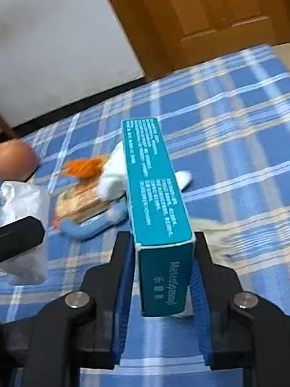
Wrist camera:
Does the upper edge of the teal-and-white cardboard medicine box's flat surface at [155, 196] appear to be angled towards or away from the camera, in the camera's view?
away

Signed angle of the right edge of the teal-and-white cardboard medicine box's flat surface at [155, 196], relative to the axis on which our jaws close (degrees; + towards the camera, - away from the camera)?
2

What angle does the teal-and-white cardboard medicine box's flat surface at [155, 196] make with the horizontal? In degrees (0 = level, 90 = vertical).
21°

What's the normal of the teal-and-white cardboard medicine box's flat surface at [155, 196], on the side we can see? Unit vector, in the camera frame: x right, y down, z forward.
x=-0.06, y=-0.77, z=-0.63

